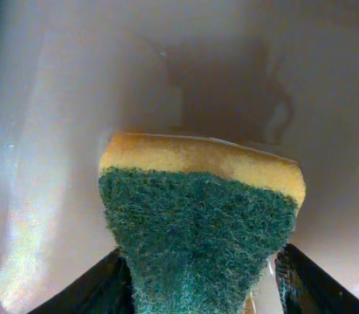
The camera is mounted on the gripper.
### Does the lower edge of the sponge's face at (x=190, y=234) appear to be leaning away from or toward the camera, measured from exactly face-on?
Away.

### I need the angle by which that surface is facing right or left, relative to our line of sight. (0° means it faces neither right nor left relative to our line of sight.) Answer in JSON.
{"direction": "left", "degrees": 7}

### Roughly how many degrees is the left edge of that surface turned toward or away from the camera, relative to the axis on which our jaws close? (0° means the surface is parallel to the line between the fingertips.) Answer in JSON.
{"direction": "away", "degrees": 2}

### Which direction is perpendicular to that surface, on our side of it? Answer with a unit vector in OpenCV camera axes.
(-0.13, 0.40, -0.91)

